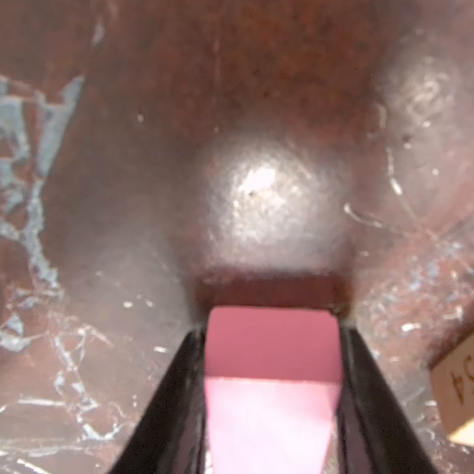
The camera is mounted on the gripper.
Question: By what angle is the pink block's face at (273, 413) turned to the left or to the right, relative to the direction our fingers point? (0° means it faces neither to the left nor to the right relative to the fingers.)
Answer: 0°.

